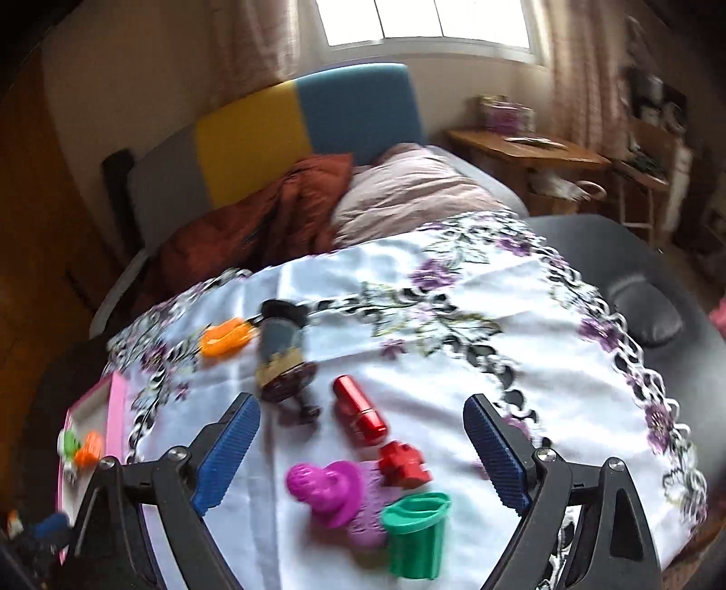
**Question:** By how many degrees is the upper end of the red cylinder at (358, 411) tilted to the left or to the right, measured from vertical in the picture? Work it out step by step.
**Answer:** Ends: upper (338, 377); lower (379, 444)
Result: 31° to the left

